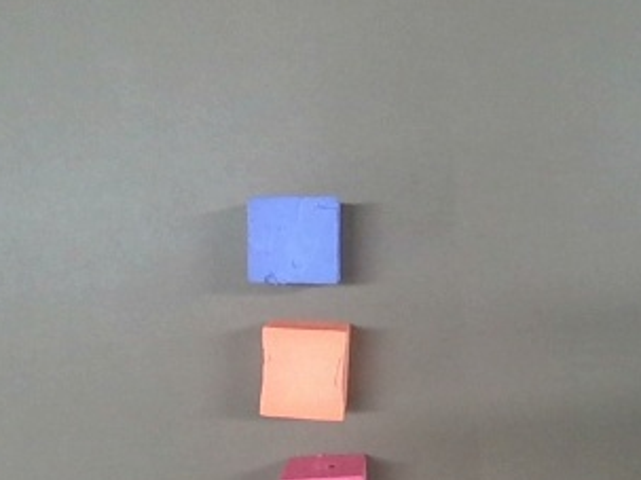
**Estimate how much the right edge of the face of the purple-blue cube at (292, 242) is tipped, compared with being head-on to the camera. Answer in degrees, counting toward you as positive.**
5

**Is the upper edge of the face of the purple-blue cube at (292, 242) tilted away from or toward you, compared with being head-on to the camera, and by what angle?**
1 degree away from me

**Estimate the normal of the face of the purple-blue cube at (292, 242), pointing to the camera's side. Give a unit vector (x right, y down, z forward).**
(-0.05, -0.01, -1.00)

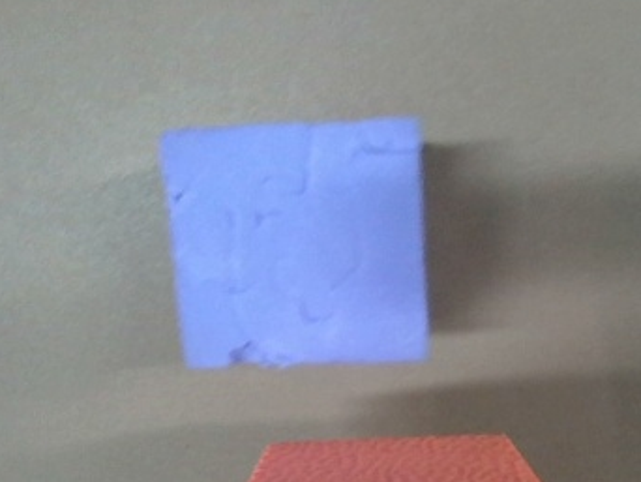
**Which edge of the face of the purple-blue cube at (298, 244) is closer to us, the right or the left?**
the right edge

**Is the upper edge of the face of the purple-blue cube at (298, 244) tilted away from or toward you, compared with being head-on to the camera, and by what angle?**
3 degrees toward me

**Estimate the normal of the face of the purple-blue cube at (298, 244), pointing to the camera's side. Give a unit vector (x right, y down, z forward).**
(-0.13, 0.04, -0.99)

